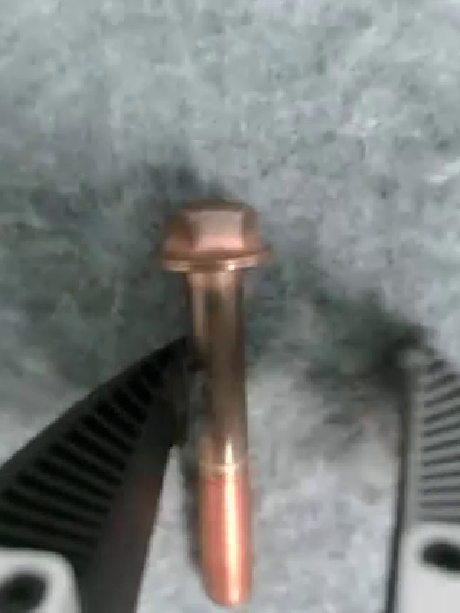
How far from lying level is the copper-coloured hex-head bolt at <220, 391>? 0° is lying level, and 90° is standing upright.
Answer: 6°
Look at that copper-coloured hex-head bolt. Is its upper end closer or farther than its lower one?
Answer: closer
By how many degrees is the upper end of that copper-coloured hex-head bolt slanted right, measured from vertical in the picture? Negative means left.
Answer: -3
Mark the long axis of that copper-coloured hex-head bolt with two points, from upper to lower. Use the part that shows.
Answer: <211, 200> and <230, 606>
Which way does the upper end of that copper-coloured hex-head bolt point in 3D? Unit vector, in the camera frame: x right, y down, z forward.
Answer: (-0.04, -0.95, -0.30)
